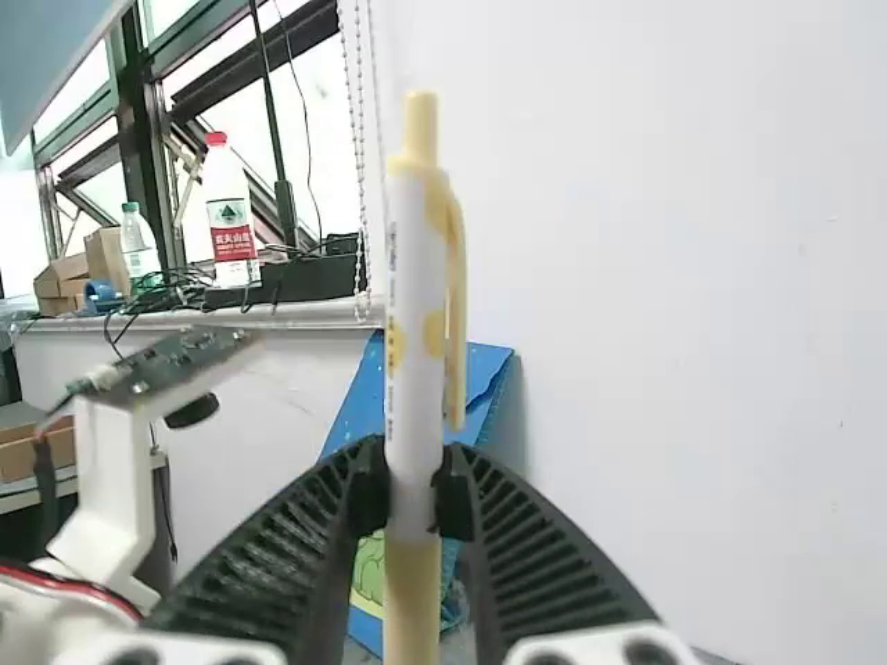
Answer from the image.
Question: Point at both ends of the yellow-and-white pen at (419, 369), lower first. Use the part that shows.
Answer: (409, 664) and (428, 92)

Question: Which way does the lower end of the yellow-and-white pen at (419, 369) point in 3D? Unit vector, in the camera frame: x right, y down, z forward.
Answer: [-0.04, 0.99, 0.12]

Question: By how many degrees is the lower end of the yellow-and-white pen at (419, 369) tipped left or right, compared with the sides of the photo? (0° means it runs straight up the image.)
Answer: left by 2°

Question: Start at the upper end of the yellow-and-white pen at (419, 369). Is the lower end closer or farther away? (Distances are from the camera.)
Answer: farther away

